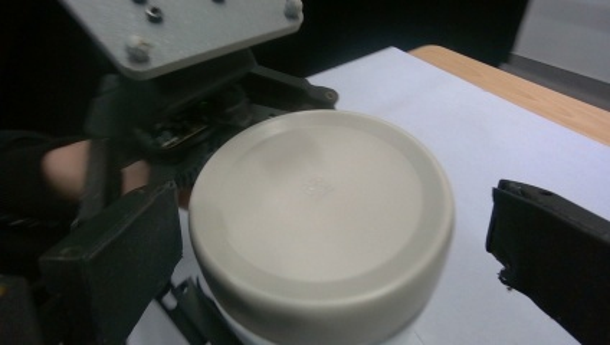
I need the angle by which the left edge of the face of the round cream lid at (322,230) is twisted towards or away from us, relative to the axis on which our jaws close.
2° away
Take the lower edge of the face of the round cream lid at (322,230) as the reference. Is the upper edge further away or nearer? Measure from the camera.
Further away
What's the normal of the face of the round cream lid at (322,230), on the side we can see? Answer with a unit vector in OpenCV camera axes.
[-0.03, -0.66, -0.75]
